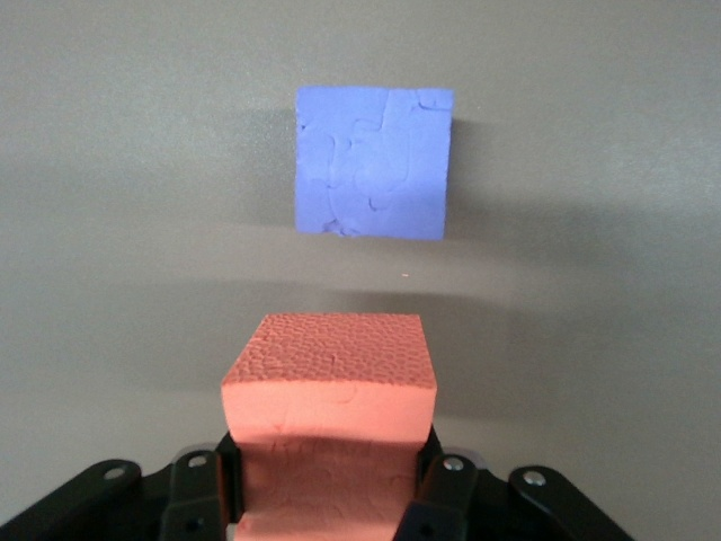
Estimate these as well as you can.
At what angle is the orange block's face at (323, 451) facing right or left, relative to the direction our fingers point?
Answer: right by 1°
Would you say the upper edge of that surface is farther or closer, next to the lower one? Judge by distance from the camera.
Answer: closer
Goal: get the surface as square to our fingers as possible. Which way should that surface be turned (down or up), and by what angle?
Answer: turn it up by 11°
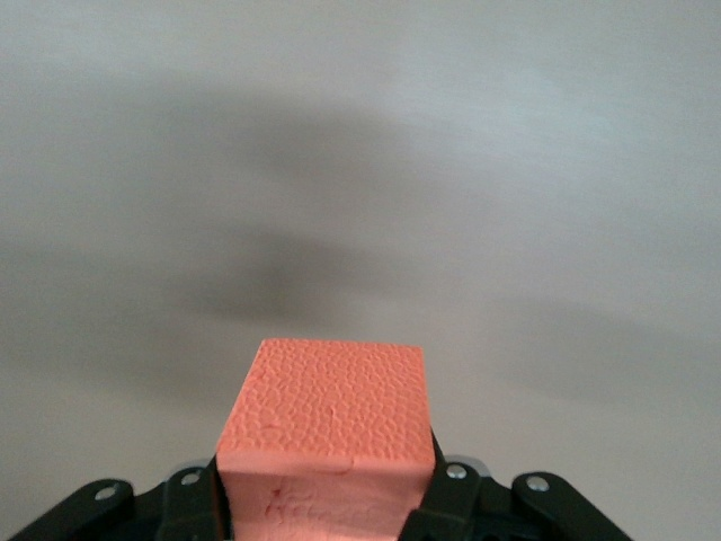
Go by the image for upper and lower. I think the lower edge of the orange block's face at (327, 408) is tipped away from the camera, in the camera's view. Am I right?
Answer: nope
